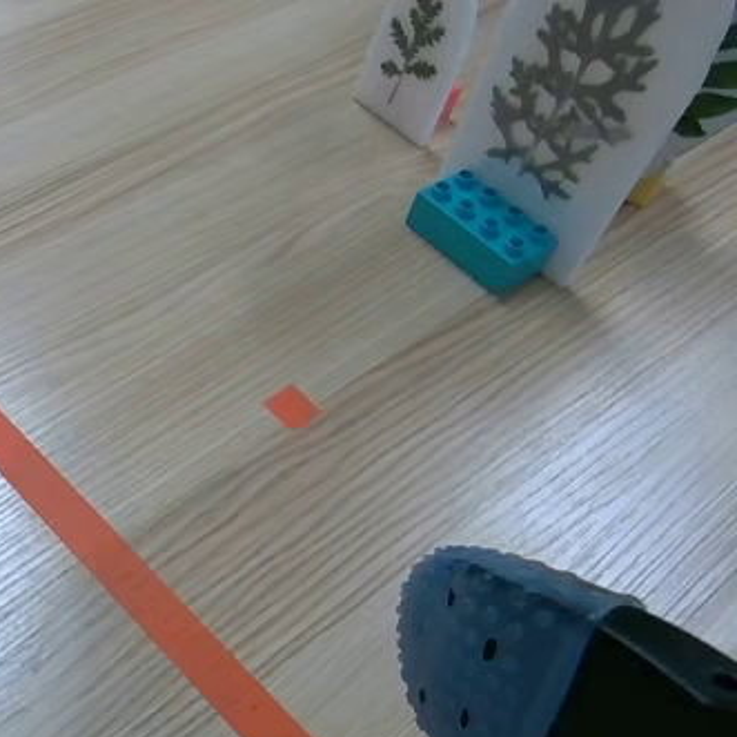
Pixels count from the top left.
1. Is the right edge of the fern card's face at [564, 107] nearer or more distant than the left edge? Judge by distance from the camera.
Nearer.
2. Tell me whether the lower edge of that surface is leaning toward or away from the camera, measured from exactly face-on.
Away.
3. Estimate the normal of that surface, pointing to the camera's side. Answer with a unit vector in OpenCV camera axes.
[-0.63, 0.43, -0.65]
